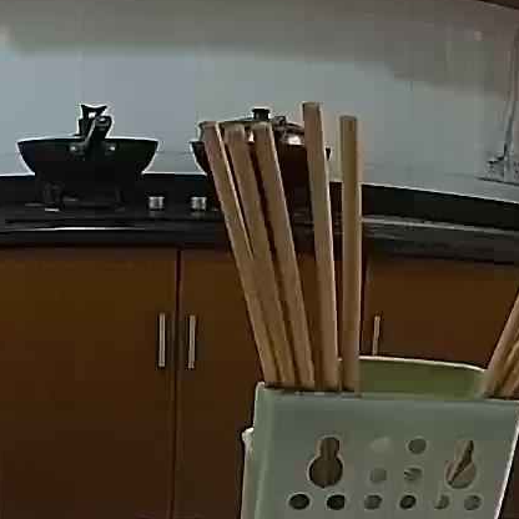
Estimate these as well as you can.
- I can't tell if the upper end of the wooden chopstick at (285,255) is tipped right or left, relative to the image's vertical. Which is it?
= Left
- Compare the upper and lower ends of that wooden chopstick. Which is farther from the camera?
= Lower
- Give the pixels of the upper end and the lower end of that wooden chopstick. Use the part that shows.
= (258,121) and (309,390)
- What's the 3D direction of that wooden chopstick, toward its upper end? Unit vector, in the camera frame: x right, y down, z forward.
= [-0.17, -0.85, -0.50]
